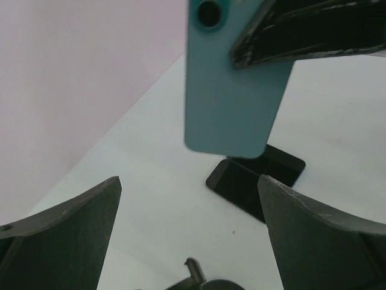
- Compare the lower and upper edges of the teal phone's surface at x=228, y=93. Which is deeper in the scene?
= lower
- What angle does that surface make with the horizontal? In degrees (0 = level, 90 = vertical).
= 78 degrees
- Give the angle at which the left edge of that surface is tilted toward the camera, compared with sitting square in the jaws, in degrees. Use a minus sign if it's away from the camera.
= -11
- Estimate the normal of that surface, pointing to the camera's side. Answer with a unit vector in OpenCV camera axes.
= x=-0.20, y=0.67, z=-0.71
